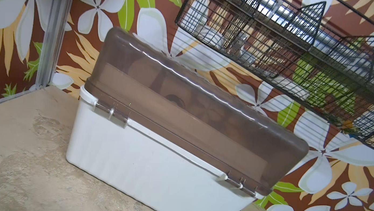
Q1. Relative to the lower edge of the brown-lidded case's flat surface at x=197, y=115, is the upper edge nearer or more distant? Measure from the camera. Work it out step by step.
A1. Normal (right, down, forward): x=0.17, y=0.17, z=-0.97
Result: nearer

